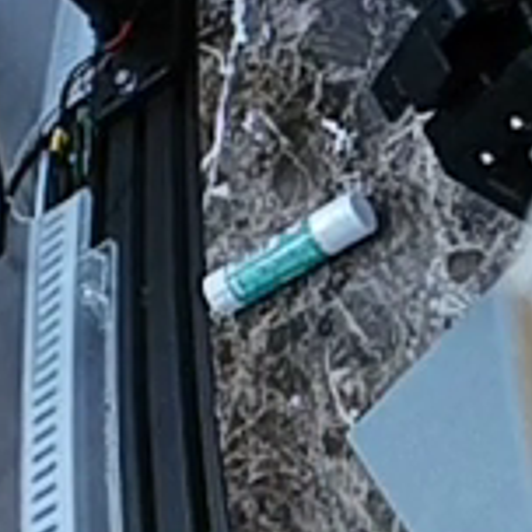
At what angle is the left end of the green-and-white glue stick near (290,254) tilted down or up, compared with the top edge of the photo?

30° down

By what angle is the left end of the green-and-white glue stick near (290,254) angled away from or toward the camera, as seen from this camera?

24° away

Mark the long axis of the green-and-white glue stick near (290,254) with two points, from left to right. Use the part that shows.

(208,302) and (372,207)

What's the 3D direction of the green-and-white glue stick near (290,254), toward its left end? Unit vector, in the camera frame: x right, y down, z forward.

[-0.78, 0.46, 0.42]

